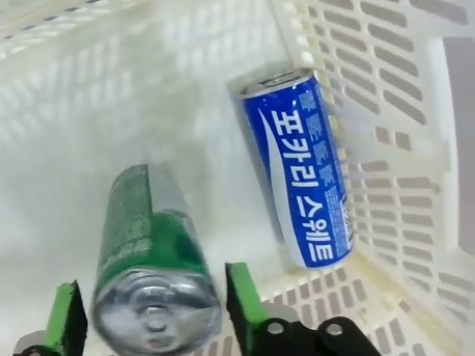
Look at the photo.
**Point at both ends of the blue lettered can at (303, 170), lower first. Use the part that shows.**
(323, 266) and (275, 76)

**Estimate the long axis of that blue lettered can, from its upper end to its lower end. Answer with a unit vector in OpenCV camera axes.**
(0.29, 0.91, 0.30)

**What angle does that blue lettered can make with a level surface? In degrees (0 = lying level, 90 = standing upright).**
3°

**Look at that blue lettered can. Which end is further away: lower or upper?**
The lower end

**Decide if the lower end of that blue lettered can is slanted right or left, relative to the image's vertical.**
Right

